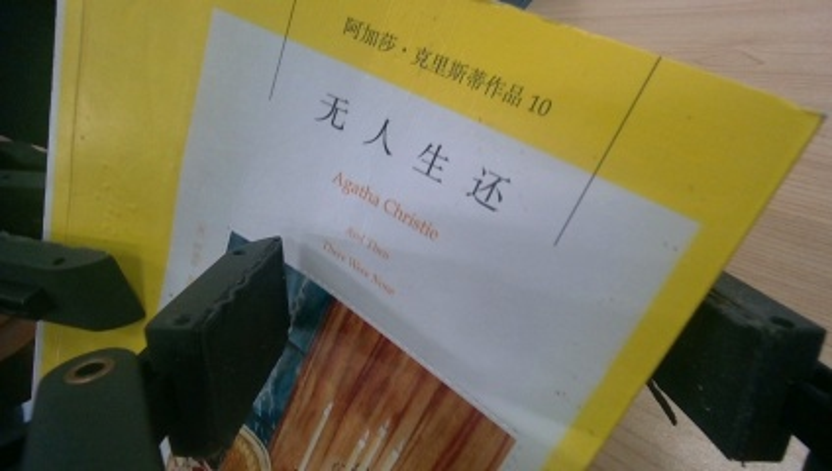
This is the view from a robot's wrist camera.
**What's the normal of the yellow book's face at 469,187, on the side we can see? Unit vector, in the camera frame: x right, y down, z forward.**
x=-0.40, y=0.13, z=-0.91

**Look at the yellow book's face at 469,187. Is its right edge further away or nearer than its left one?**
nearer

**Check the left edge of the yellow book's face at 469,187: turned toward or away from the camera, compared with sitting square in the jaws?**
away from the camera

